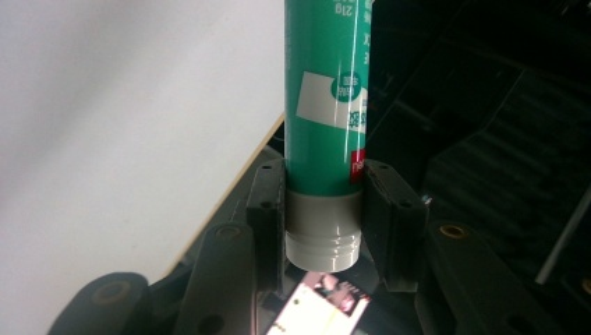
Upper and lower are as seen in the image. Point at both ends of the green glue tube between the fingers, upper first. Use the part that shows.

<329, 0> and <322, 271>

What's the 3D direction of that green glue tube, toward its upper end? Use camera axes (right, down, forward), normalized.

(0.00, -0.96, -0.27)

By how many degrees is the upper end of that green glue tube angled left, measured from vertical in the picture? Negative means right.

-2

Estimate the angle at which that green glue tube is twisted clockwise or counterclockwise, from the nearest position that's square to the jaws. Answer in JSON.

{"direction": "none", "degrees": 0}

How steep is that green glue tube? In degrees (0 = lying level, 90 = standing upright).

30 degrees.

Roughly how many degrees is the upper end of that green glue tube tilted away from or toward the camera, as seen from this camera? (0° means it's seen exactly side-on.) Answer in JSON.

{"direction": "toward", "degrees": 13}

